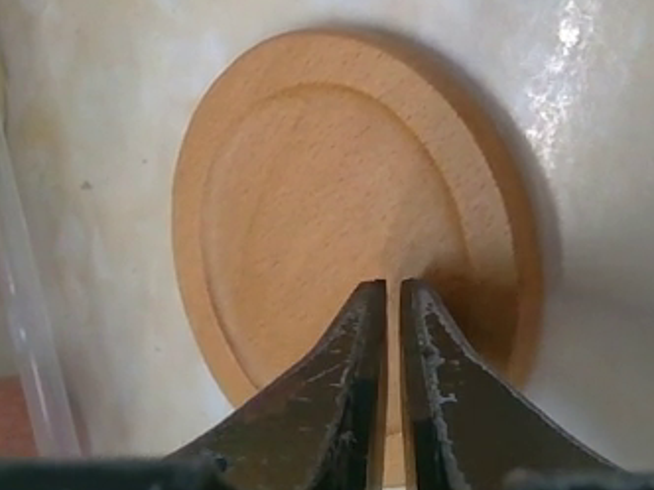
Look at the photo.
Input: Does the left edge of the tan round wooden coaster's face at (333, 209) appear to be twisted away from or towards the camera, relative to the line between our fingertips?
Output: Away from the camera
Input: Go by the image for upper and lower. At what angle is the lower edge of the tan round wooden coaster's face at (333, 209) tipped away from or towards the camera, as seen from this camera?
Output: Away from the camera by 12°
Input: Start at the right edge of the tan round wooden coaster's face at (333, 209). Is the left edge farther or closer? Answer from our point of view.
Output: Farther
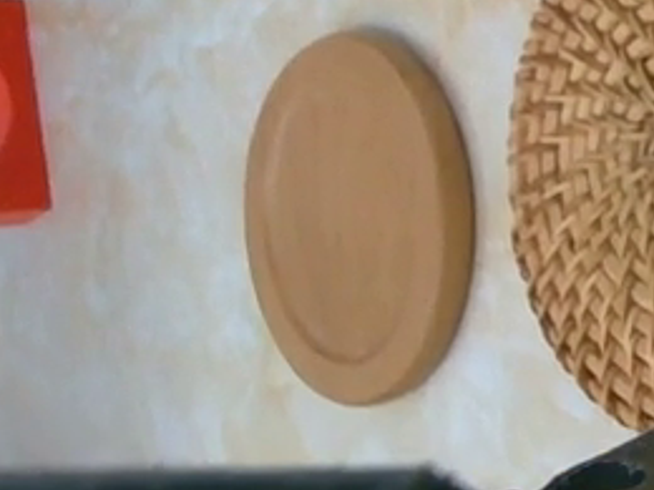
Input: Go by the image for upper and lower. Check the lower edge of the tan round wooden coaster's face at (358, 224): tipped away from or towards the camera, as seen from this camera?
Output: Away from the camera
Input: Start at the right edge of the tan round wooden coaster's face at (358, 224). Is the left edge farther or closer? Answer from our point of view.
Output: Farther
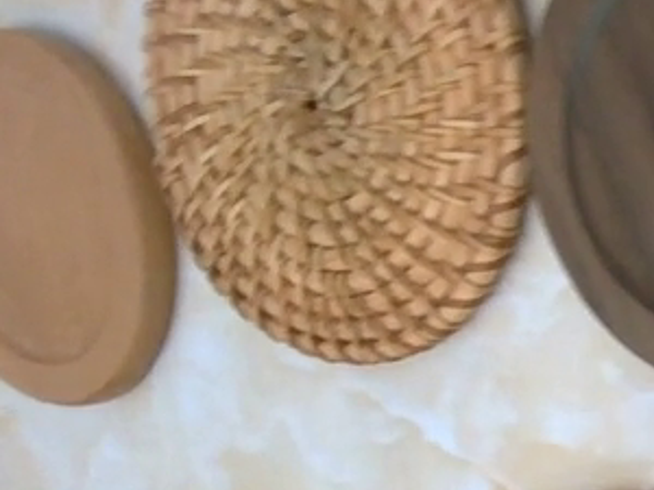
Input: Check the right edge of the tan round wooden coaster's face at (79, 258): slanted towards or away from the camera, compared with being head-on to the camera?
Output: Towards the camera
